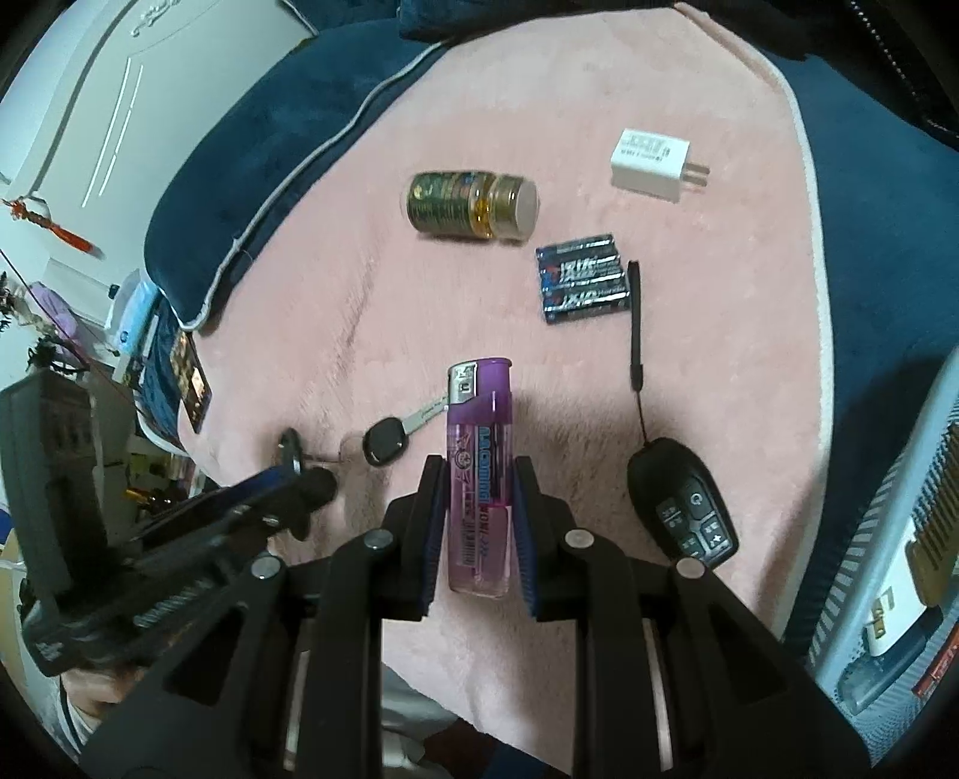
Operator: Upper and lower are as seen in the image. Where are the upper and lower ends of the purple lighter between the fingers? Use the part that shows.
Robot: (479, 358) and (478, 597)
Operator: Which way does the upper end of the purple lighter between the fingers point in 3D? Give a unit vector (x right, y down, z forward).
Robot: (0.00, -0.99, 0.16)
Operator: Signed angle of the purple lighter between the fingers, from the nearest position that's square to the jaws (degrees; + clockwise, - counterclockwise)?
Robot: 0
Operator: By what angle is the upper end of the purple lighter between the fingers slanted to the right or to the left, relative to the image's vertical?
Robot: 0 deg.
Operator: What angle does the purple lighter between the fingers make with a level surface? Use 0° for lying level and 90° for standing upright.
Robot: 8 deg.
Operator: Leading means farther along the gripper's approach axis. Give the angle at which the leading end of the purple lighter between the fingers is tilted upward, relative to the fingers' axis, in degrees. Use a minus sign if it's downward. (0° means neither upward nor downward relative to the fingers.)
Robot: 65
